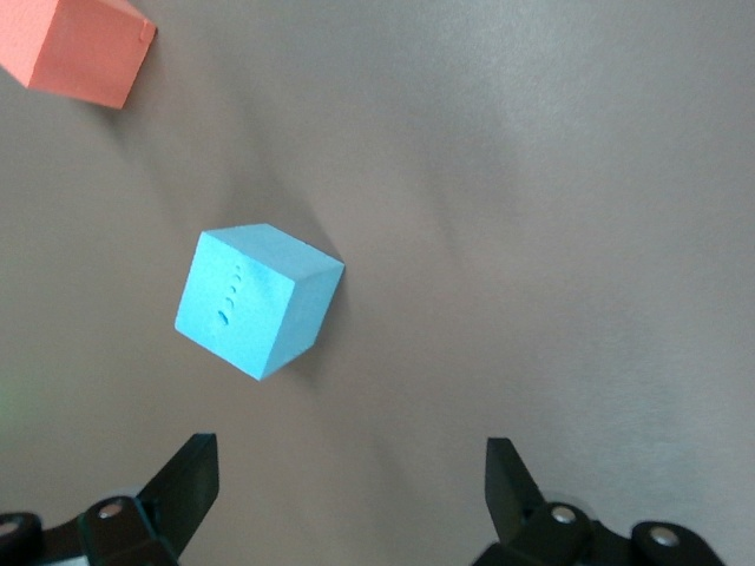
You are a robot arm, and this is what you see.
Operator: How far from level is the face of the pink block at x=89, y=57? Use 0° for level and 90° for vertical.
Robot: 87°
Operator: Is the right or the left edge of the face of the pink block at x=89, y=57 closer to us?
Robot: left
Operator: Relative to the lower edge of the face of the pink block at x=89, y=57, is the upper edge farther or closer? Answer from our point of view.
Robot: closer
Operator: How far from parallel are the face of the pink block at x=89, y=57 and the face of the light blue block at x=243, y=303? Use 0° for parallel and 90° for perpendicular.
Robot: 88°
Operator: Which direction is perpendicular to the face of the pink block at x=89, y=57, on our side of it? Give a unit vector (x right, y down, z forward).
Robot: x=0.75, y=0.64, z=-0.16
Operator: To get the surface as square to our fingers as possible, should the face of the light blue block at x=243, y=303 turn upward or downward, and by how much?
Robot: turn it up by 7°
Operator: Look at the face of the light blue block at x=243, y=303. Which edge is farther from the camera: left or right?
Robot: left
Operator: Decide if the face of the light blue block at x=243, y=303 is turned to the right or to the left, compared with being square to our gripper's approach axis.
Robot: left
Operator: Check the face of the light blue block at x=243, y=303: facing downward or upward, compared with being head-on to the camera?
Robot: down
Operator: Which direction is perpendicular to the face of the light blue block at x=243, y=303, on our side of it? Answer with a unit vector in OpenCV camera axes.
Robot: x=-0.32, y=0.19, z=-0.93
